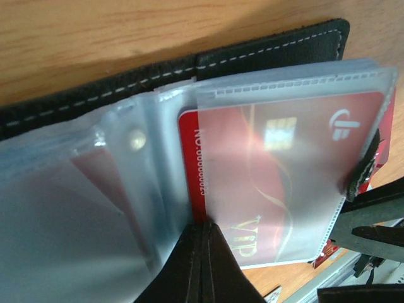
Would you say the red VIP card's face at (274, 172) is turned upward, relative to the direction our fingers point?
No

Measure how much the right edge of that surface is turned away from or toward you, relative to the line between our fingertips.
7° away

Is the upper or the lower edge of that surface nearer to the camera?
Upper

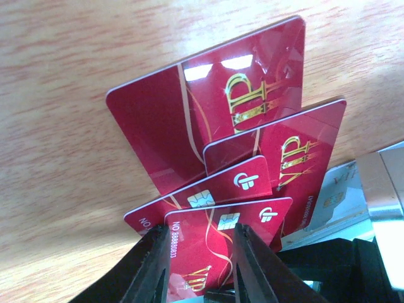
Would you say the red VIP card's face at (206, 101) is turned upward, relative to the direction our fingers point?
No

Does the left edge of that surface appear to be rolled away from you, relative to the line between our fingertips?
No

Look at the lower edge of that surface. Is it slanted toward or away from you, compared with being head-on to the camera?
Away

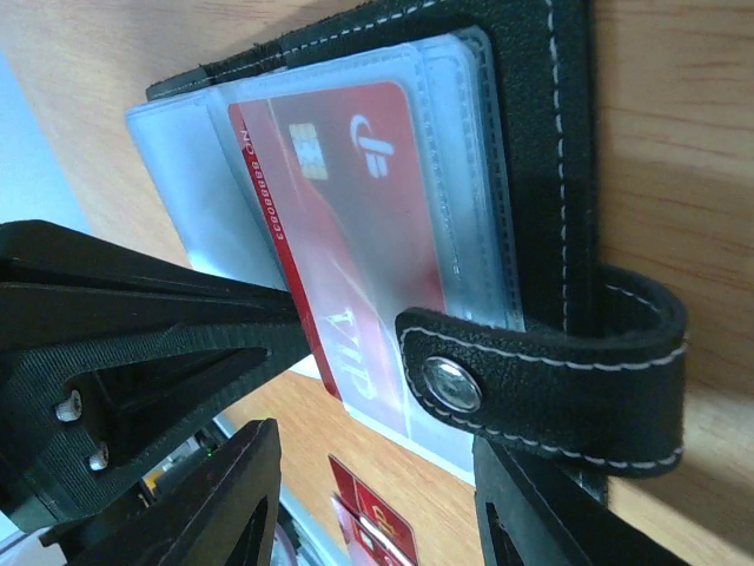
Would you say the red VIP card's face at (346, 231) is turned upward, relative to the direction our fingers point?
No

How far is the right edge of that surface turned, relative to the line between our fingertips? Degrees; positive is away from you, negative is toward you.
-43

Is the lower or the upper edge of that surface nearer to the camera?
Upper

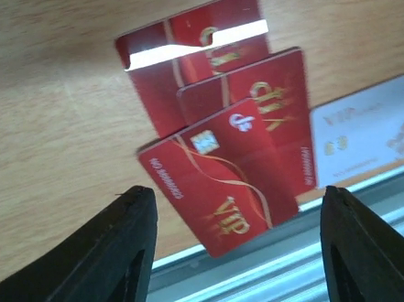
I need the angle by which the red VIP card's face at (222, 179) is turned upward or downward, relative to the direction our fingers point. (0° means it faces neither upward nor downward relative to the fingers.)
3° down

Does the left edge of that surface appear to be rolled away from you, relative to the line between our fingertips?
No

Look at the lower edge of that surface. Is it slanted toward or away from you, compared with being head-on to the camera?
Away

